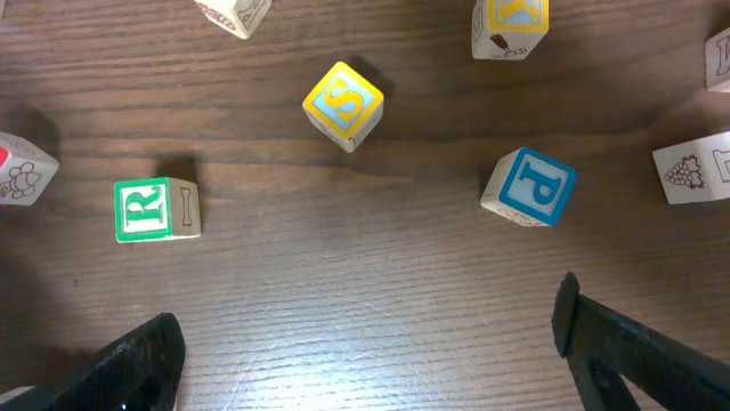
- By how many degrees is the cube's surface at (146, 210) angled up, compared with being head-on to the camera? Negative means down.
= 5
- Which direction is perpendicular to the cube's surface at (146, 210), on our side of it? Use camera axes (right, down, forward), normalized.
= x=-0.01, y=-0.08, z=-1.00
